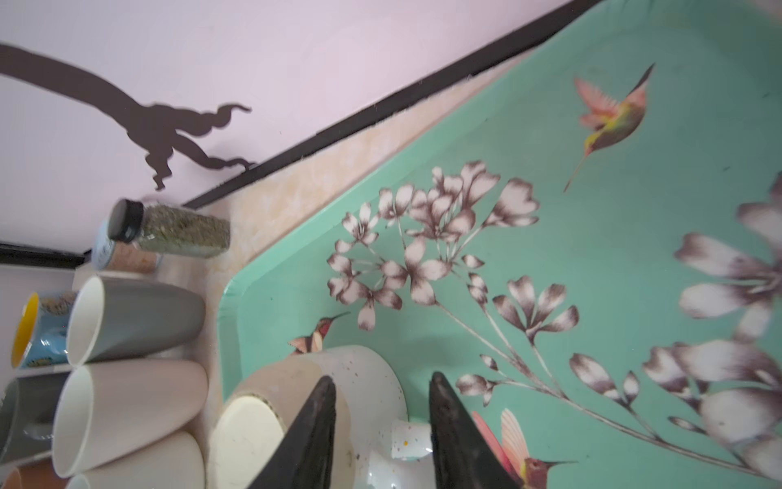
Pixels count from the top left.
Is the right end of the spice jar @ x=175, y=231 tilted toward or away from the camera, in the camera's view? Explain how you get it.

Ends: right x=230, y=241; left x=108, y=219
Axis, left to right (right, down, forward): [0.51, 0.16, 0.85]
Result: away

